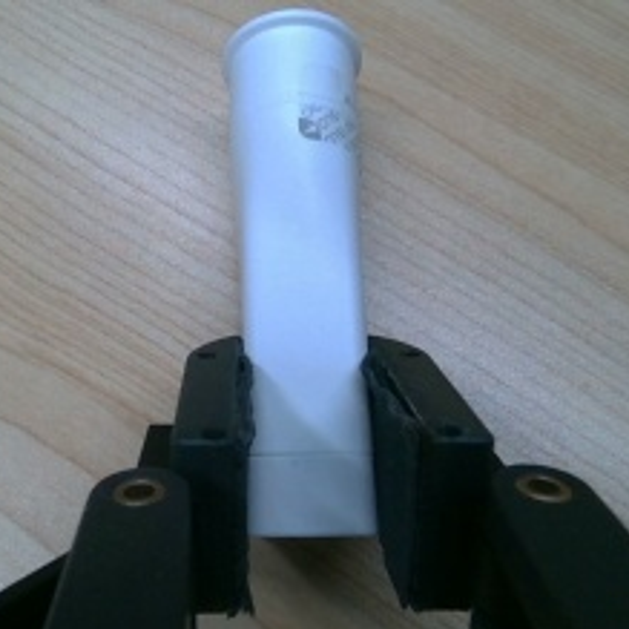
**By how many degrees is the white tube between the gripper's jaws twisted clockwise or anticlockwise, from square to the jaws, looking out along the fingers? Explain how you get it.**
Ends: upper 289,9; lower 314,536
Axis, lower to upper (right, down, forward): x=-0.05, y=-0.98, z=0.20
Fingers: x=-0.11, y=-0.25, z=0.96
Result: 2 deg anticlockwise

